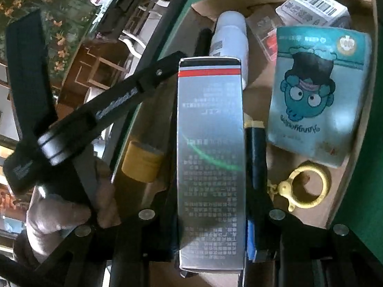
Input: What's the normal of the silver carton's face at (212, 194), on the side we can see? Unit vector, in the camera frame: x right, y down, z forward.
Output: x=-0.12, y=-0.16, z=-0.98
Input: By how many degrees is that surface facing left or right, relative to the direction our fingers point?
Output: Left by 3 degrees.
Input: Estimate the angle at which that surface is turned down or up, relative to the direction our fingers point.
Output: Up by 30 degrees.
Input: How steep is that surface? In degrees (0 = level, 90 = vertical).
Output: 40 degrees.
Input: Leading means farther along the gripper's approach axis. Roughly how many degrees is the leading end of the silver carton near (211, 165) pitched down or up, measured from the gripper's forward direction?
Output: Up by 61 degrees.
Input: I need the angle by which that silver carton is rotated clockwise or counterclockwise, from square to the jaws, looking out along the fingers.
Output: Counterclockwise by 3 degrees.
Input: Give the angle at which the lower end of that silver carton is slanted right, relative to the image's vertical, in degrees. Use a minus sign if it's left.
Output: 2
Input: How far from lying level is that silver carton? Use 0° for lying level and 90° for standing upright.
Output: 9 degrees.
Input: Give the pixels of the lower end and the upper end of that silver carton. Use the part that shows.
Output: (215, 273) and (207, 57)
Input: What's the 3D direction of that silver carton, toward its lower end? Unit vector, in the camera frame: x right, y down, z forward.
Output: x=0.02, y=0.99, z=-0.15
